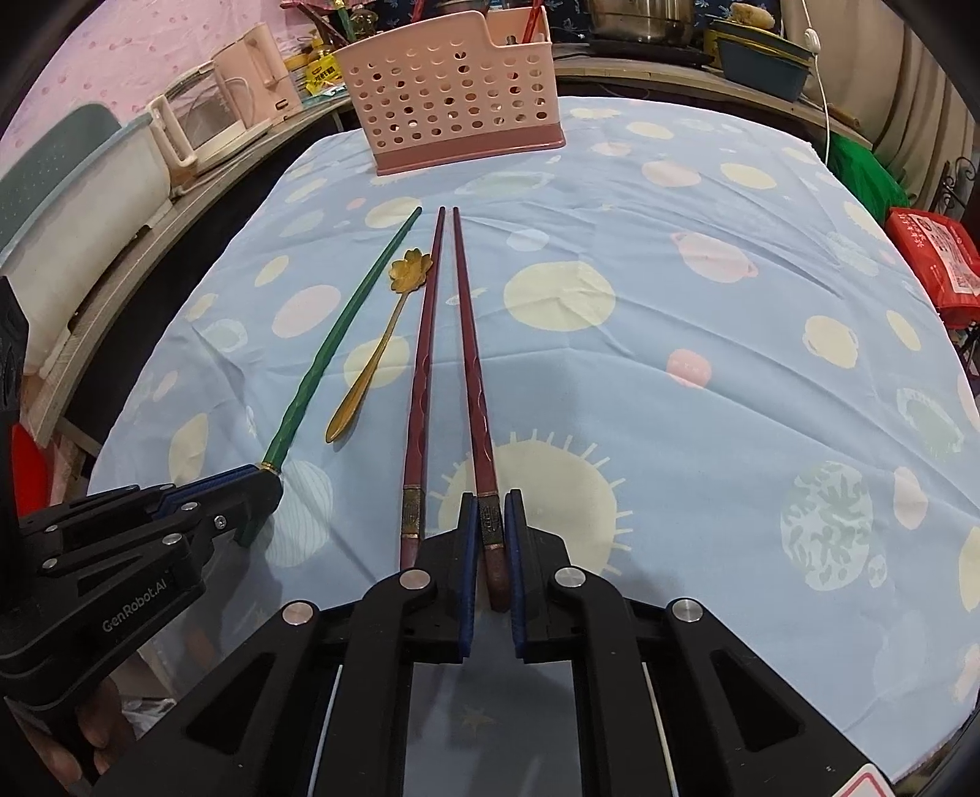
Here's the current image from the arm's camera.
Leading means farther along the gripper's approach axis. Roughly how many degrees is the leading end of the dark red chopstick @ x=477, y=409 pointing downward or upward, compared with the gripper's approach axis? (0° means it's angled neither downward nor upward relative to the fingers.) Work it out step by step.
Ends: upper x=455, y=207; lower x=502, y=611
Axis, lower to upper (right, down, forward): (-0.11, -0.81, 0.58)
Fingers: (0.00, -0.22, 0.98)
Result: up by 42 degrees
